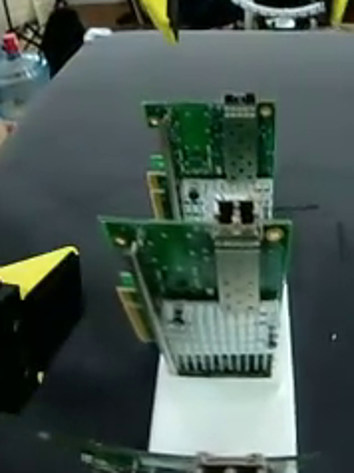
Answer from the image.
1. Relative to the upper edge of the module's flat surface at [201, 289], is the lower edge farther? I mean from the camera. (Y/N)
Y
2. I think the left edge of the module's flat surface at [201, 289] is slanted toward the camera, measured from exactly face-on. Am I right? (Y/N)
N
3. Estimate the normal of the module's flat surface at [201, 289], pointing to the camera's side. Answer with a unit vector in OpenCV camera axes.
(-0.14, 0.74, -0.66)
